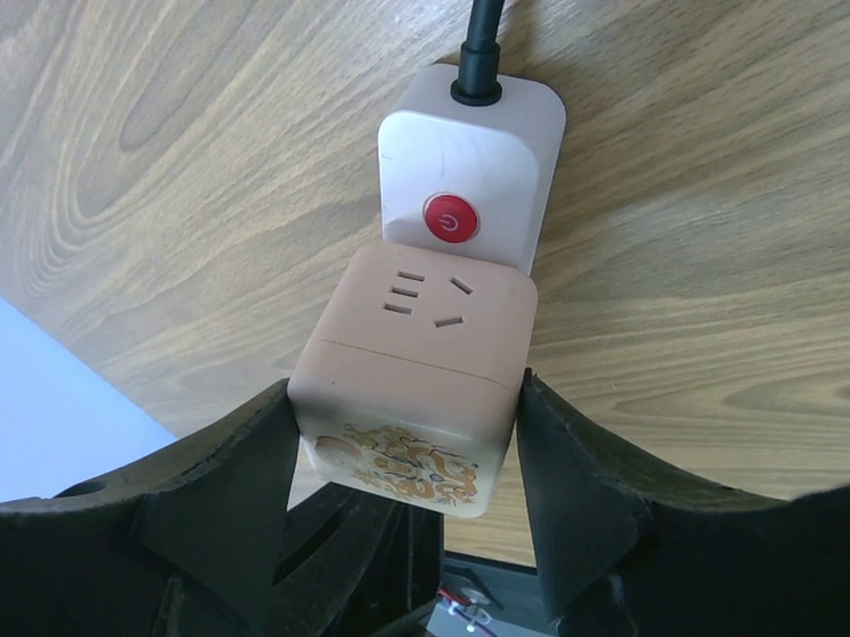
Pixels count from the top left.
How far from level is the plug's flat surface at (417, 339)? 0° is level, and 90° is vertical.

89 deg

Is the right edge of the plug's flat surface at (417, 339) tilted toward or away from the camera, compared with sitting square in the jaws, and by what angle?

0 deg

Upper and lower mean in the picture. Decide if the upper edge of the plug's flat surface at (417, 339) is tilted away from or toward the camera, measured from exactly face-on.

Away from the camera

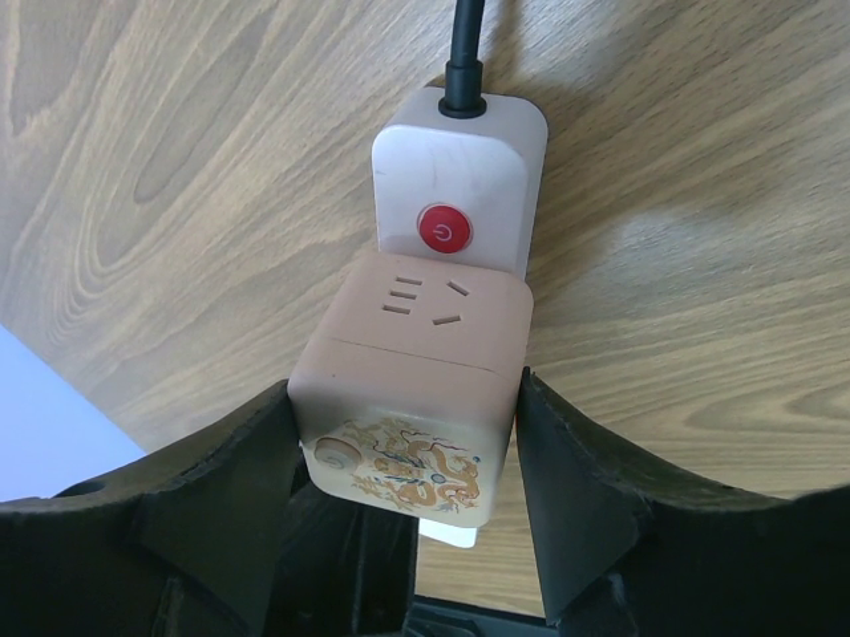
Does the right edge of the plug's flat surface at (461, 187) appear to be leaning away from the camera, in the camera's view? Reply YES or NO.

NO

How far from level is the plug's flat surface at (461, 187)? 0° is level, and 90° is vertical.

7 deg

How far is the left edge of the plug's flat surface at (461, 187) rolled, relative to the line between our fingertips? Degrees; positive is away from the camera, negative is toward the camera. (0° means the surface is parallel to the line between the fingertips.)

20

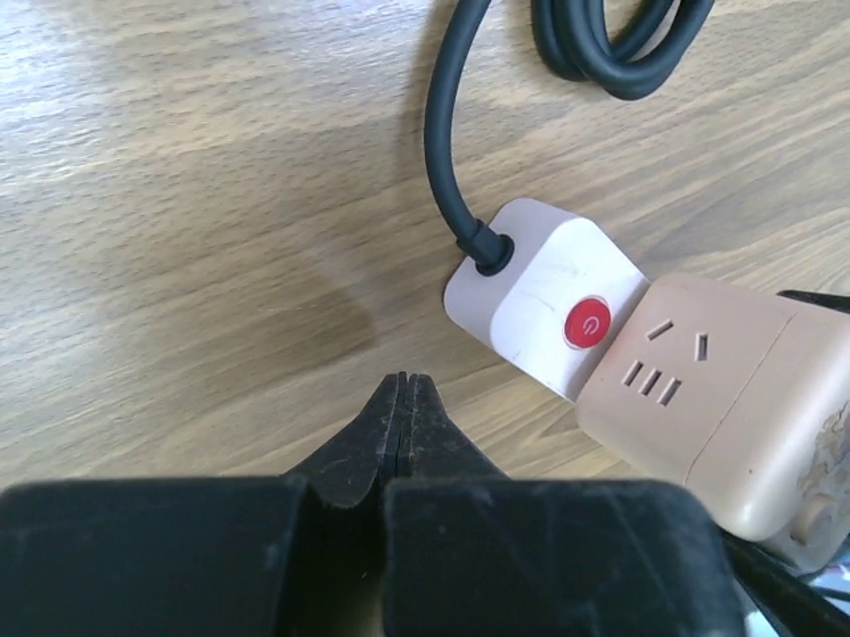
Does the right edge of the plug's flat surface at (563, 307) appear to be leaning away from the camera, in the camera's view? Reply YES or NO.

YES

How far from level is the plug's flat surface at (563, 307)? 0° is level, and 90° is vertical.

9 deg

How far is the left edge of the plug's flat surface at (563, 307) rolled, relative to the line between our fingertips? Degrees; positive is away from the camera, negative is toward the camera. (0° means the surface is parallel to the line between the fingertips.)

-20

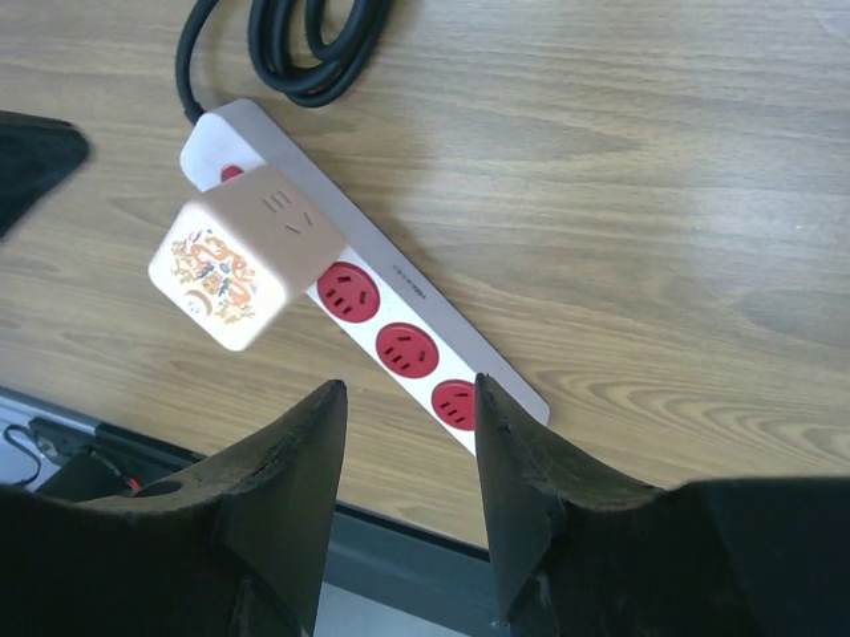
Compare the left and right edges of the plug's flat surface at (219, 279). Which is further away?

The left edge

